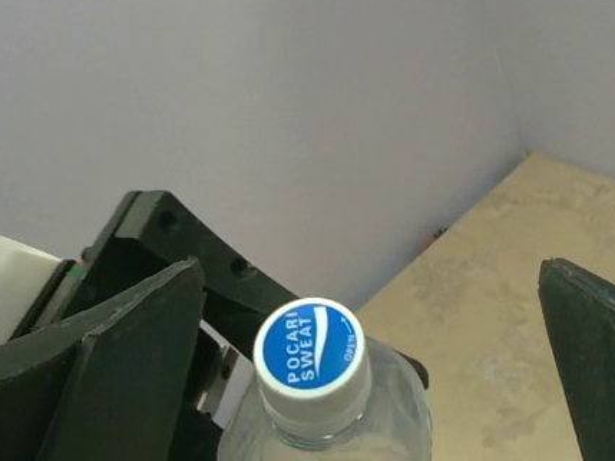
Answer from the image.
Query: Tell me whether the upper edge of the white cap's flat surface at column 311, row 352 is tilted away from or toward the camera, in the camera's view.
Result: Away from the camera.
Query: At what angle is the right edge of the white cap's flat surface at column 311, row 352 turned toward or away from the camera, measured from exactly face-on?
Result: Toward the camera by 8°.
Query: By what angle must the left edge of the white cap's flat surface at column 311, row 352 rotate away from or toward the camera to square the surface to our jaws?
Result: Turn it toward the camera by 3°.
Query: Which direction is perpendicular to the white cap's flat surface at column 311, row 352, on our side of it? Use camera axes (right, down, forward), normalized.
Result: x=-0.13, y=-0.51, z=-0.85
